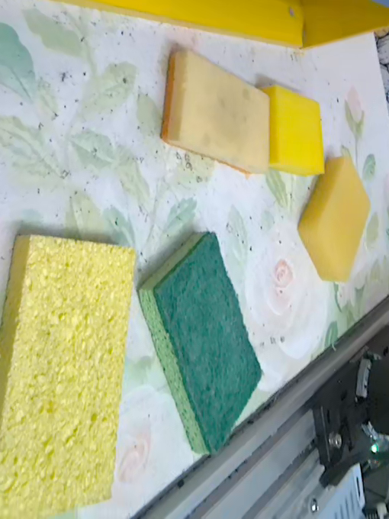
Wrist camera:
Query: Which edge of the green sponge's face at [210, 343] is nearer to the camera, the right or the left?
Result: The left edge.
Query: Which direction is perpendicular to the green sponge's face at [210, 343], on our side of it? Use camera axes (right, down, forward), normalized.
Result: (0.73, 0.00, -0.68)
